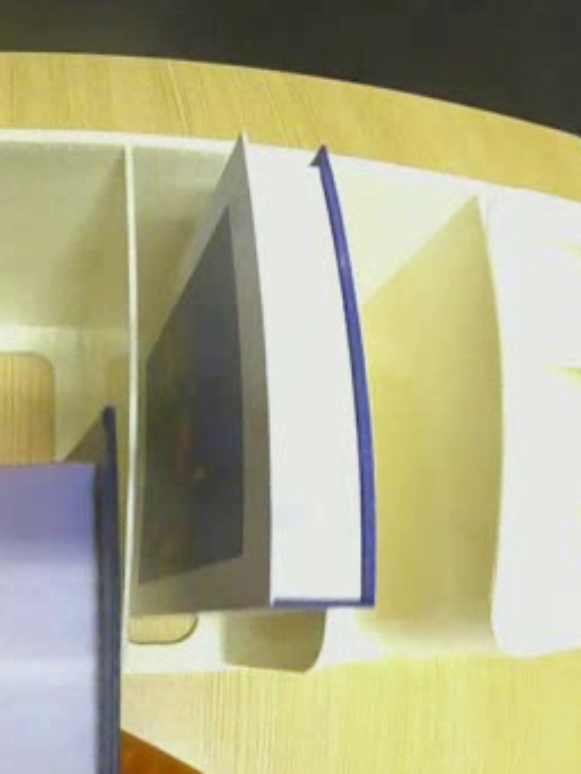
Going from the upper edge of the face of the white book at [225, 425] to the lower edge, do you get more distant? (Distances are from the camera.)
No
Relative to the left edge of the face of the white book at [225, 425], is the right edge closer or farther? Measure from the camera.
Closer
